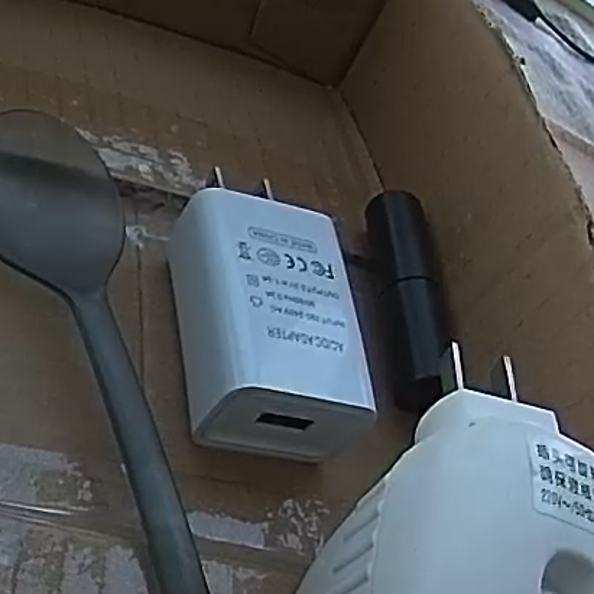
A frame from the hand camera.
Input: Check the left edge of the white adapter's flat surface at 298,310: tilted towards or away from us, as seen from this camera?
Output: Towards us
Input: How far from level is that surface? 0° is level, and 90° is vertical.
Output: 4 deg
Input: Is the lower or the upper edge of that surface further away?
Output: The upper edge
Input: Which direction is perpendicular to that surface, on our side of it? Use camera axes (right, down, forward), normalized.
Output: (0.47, -0.58, -0.66)
